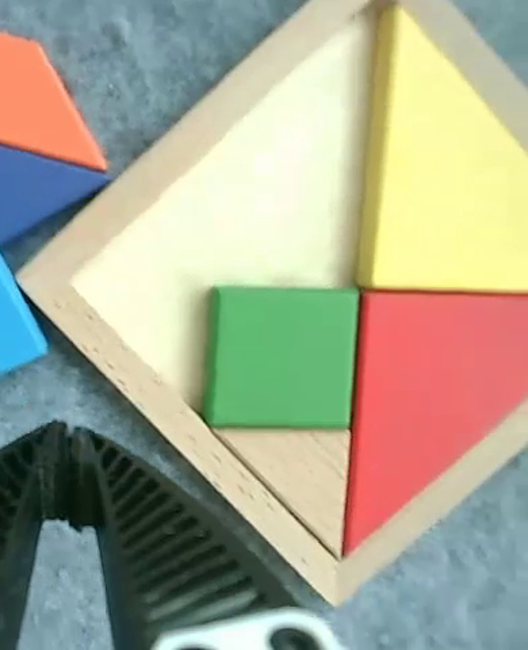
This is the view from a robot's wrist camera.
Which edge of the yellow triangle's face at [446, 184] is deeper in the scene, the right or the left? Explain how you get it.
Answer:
Normal (right, down, forward): [0.28, 0.07, -0.96]
Result: Right
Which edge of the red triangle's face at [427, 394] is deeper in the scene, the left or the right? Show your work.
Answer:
Normal (right, down, forward): [0.28, 0.11, -0.95]
Result: Right
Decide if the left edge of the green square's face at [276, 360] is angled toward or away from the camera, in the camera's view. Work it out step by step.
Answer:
Normal (right, down, forward): [0.27, 0.08, -0.96]
Result: Toward
